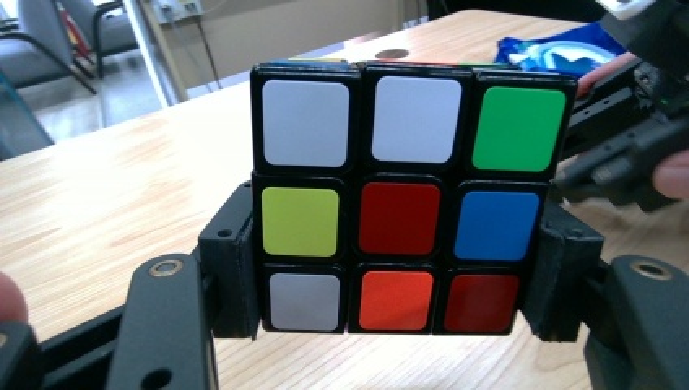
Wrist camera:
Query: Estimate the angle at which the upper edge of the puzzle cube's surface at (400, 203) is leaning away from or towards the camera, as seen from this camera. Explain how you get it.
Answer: Normal (right, down, forward): x=-0.04, y=0.31, z=-0.95
Result: 20 degrees towards
